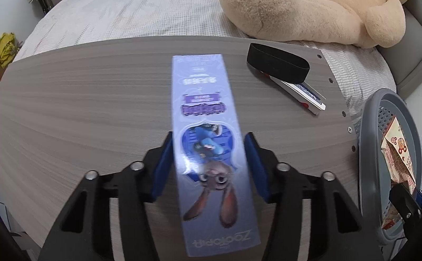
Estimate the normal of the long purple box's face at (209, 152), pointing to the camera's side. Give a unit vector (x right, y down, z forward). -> [0.04, -0.35, -0.94]
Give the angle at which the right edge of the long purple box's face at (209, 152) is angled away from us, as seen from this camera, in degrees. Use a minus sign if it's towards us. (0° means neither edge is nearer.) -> 2
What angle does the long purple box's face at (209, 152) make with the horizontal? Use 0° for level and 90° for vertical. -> 1°.
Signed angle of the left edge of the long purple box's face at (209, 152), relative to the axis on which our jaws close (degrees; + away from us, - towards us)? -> -2
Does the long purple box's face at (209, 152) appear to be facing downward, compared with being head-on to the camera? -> Nope.
